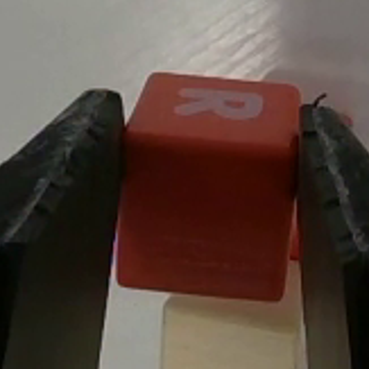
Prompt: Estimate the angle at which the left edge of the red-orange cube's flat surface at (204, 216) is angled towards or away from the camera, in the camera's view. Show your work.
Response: Normal (right, down, forward): (-0.09, 0.45, -0.89)
Result: 5° away

